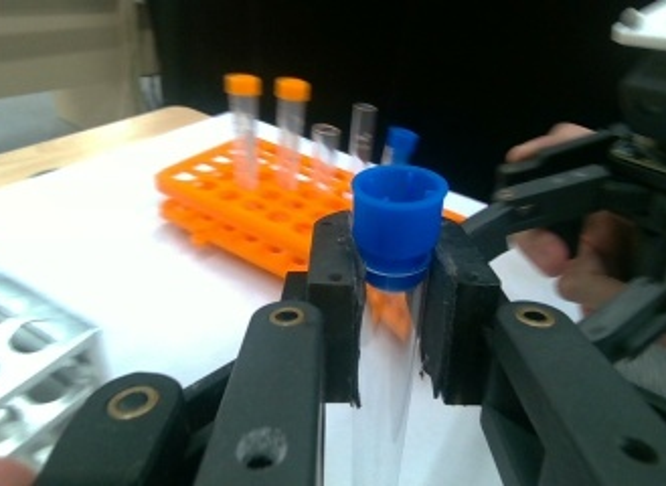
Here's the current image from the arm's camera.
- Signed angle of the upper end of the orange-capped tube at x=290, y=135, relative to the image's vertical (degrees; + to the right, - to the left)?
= 3
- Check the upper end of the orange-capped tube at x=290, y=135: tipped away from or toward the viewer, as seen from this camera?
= Toward the viewer
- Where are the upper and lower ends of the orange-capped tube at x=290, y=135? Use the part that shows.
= x=293, y=79 and x=287, y=189
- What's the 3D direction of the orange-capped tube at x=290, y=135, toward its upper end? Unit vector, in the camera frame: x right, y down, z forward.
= (0.10, -0.83, -0.54)
